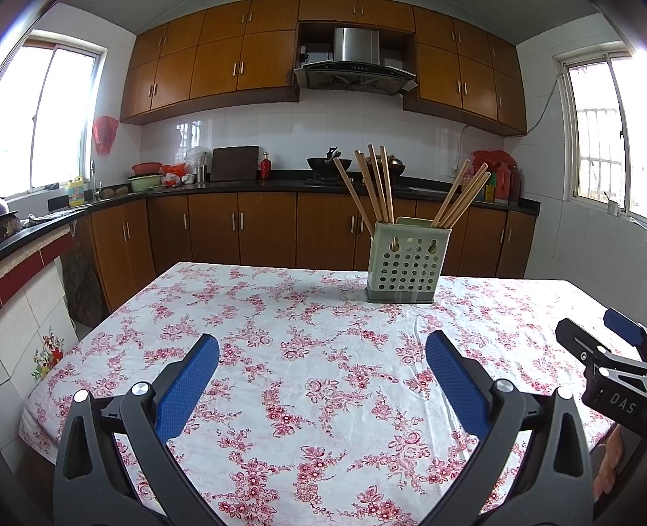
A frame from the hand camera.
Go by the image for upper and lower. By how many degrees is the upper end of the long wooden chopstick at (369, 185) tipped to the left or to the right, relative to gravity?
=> 22° left
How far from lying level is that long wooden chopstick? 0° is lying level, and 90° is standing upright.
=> 59°
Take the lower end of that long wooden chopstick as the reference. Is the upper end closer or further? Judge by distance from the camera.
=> Closer
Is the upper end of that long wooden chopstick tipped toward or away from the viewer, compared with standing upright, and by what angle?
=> 24° toward
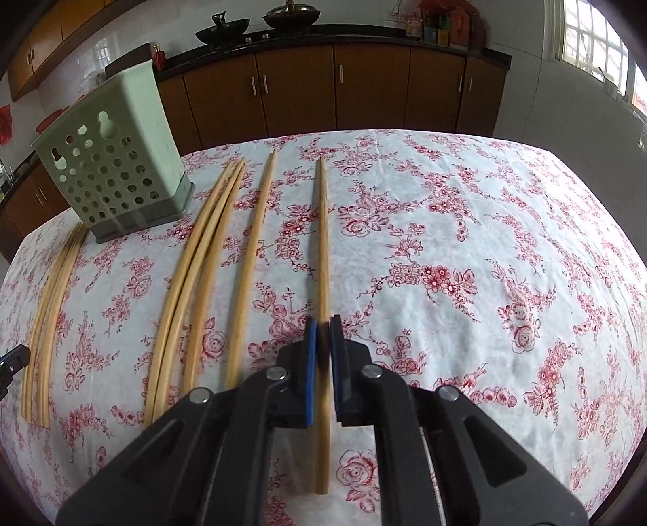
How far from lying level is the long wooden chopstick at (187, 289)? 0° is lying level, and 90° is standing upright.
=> 1°
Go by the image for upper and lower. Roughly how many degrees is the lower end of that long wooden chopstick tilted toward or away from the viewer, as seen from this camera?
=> 35° toward
